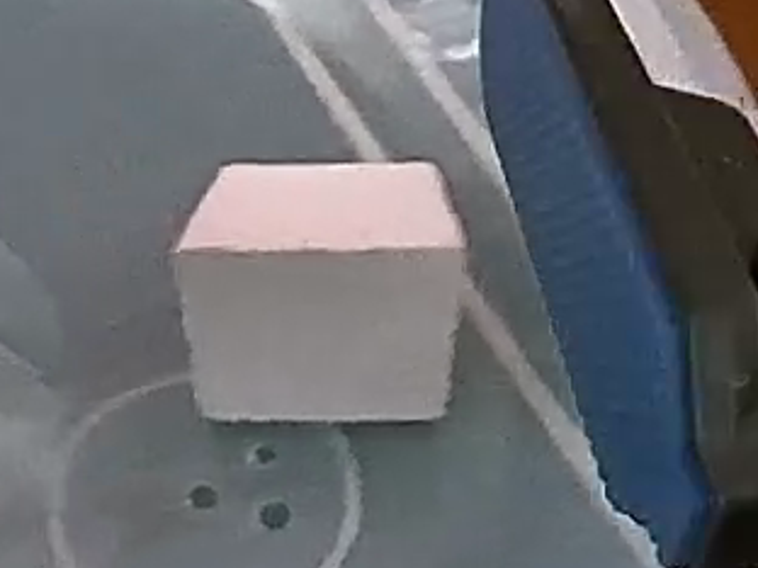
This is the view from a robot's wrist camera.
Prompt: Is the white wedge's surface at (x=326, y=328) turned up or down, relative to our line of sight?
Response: down

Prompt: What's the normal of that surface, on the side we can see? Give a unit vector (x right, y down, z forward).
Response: [-0.04, 0.79, -0.62]

